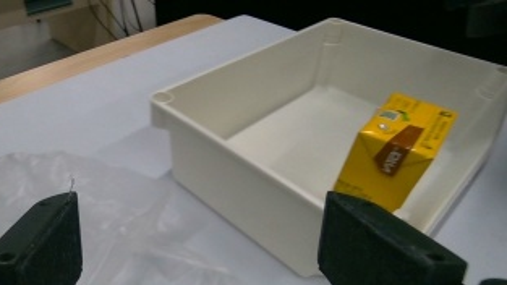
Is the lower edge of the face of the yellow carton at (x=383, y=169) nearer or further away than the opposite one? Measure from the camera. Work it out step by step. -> Normal (right, down, forward): x=-0.44, y=0.47, z=-0.76
Result: further away
